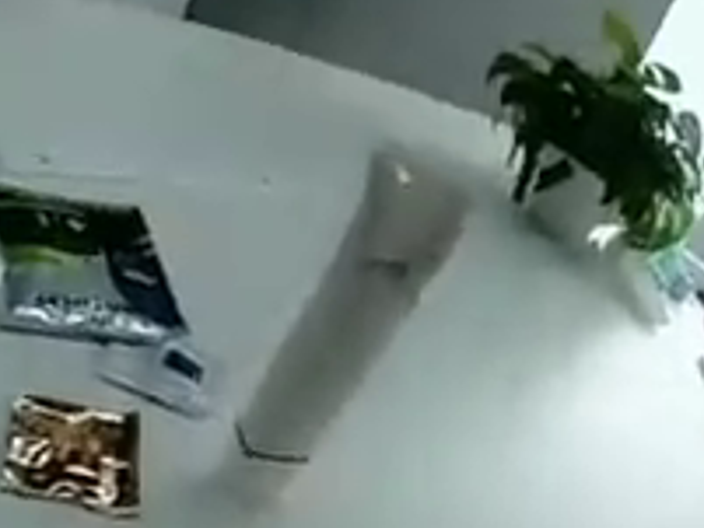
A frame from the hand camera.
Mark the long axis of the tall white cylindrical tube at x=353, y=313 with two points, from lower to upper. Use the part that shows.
x=256, y=461 and x=443, y=163
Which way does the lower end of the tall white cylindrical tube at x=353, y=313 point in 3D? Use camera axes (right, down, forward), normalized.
x=-0.49, y=0.80, z=0.35
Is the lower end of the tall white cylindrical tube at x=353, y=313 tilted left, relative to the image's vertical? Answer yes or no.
yes
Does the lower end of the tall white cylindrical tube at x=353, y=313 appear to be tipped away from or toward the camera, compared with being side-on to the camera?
away
